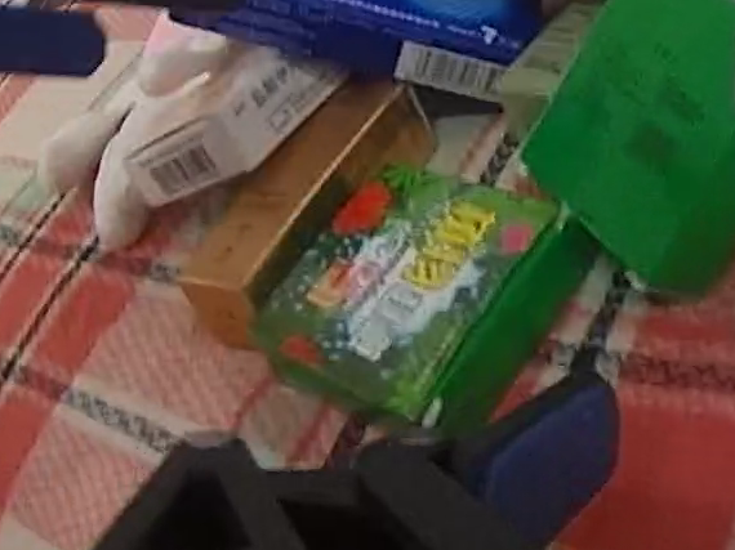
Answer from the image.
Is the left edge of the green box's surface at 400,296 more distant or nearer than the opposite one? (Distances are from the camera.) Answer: More distant.
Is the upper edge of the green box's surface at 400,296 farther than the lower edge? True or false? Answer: True.
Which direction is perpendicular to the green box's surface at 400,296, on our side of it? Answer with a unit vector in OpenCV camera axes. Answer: x=-0.45, y=-0.64, z=-0.62
